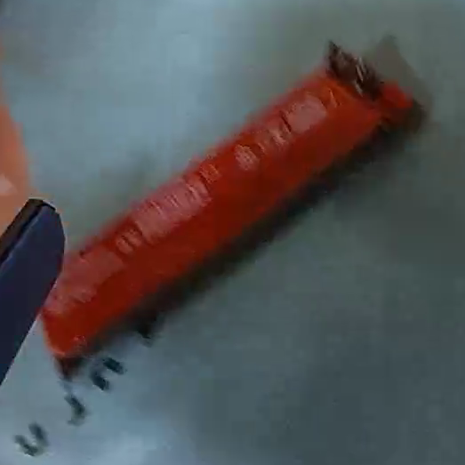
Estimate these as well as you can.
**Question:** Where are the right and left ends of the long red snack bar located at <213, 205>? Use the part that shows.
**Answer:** <383, 64> and <39, 336>

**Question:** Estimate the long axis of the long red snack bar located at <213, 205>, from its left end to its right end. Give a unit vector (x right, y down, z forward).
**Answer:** (0.77, -0.63, 0.03)

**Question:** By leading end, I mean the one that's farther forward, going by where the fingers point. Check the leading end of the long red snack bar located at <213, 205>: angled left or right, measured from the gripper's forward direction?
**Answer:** Right.

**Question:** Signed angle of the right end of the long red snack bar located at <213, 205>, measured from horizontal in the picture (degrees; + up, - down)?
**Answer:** 38

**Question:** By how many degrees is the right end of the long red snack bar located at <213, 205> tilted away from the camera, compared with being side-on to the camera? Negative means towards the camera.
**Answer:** 2

